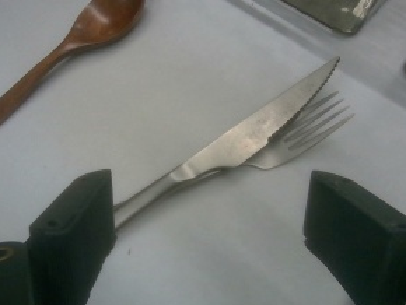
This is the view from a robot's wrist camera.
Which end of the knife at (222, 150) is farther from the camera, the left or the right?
Right.
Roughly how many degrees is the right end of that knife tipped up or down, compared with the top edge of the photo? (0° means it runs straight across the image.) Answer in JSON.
{"direction": "up", "degrees": 33}
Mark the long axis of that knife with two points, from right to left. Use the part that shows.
(346, 69) and (112, 221)
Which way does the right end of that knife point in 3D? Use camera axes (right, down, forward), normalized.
x=0.83, y=-0.54, z=0.16
